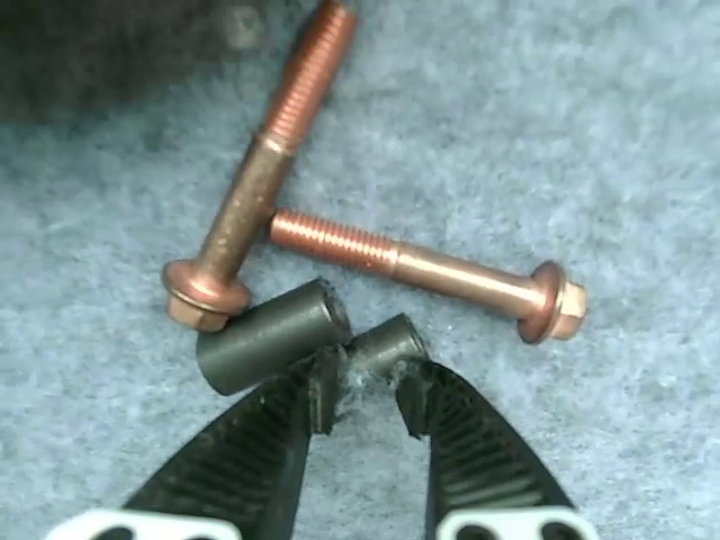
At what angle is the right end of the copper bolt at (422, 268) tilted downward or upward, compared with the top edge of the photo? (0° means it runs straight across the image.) 16 degrees down
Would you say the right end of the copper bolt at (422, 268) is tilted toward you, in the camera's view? No
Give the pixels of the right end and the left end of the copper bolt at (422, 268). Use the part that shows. (584, 315) and (270, 224)
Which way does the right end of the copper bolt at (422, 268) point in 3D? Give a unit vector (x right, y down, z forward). x=0.96, y=0.28, z=0.08
